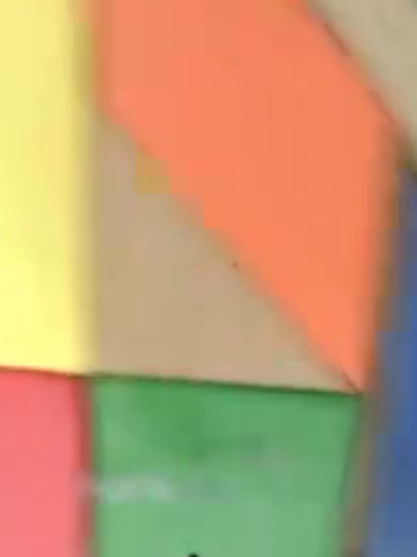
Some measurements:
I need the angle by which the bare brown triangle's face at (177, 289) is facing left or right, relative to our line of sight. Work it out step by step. Normal (right, down, forward): (-0.10, 0.36, -0.93)
Result: left by 8°
